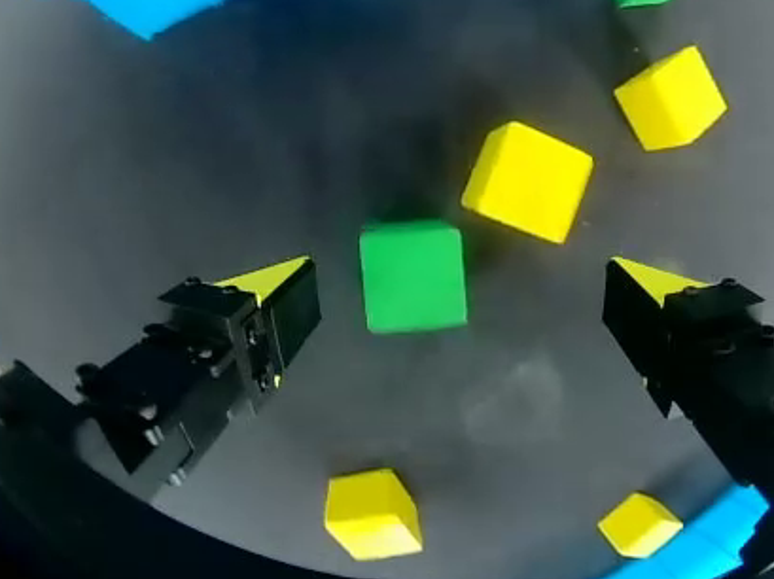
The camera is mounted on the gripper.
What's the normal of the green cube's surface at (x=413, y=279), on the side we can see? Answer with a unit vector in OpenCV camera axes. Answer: (-0.03, 0.25, -0.97)
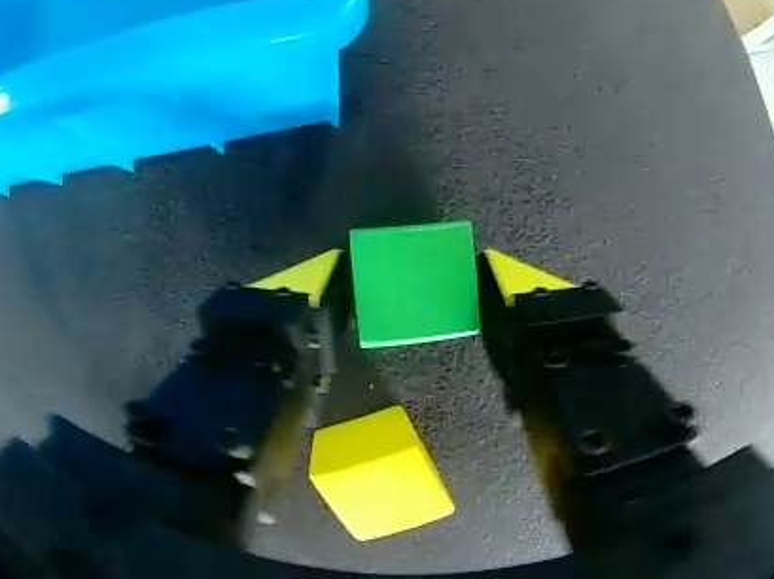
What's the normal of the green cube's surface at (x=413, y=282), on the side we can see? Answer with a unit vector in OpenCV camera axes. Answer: (0.02, 0.14, -0.99)
